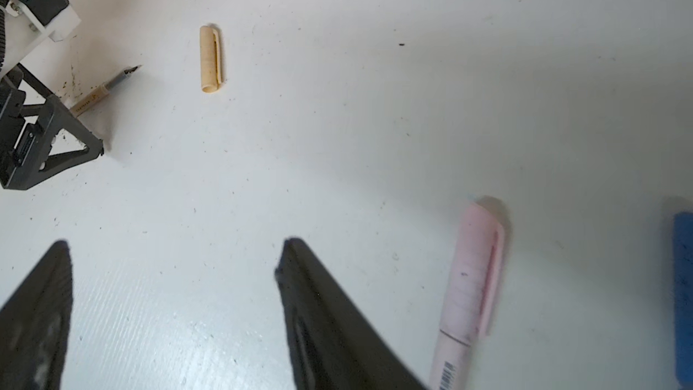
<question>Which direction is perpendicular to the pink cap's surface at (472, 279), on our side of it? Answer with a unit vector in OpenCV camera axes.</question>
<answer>[-0.22, -0.11, -0.97]</answer>
